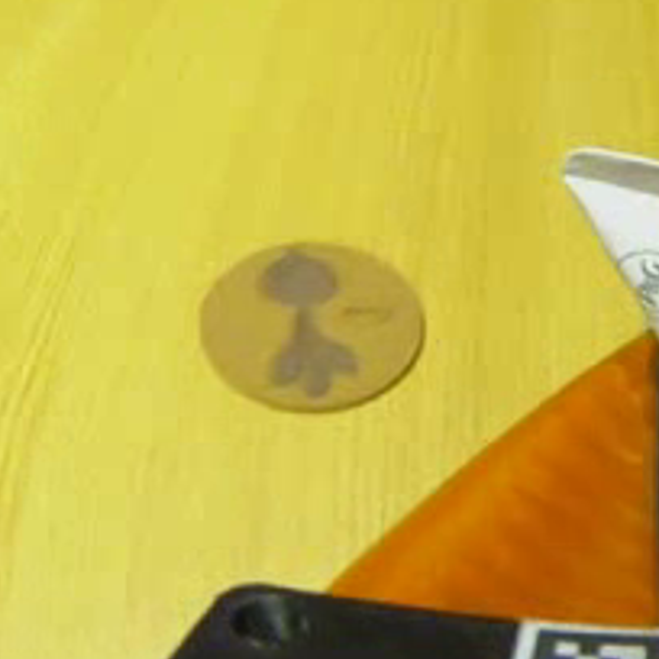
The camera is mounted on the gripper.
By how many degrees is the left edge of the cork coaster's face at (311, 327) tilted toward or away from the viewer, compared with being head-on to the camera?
away from the viewer by 7°
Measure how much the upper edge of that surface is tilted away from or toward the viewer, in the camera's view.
away from the viewer by 33°
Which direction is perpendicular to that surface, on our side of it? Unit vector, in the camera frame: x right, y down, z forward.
(-0.10, -0.54, -0.84)
